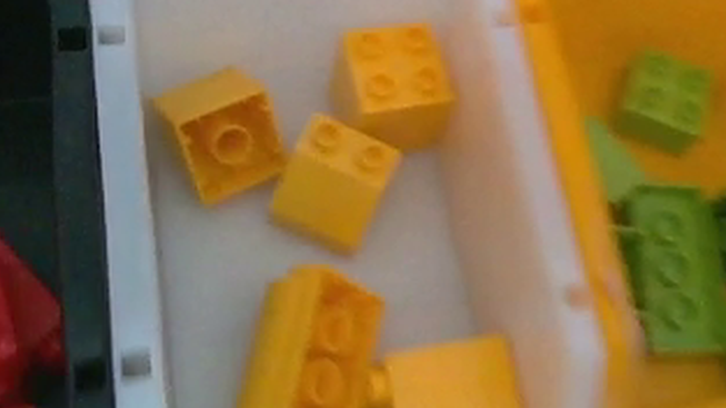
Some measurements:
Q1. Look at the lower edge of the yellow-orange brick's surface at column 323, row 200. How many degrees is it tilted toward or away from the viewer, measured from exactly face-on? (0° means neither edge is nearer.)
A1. Away by 29 degrees.

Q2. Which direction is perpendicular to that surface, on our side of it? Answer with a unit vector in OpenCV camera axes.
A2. x=-0.25, y=0.46, z=-0.85

